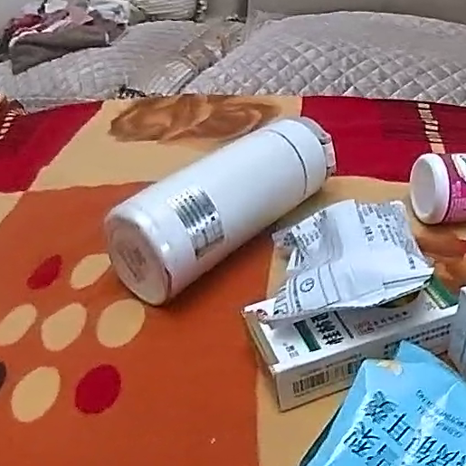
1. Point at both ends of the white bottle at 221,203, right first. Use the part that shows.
331,139 and 117,274
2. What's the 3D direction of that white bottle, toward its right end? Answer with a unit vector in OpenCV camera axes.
(0.68, -0.46, 0.57)
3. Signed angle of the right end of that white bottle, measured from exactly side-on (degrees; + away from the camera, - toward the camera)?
38
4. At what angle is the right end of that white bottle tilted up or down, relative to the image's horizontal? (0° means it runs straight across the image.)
Up by 32°.
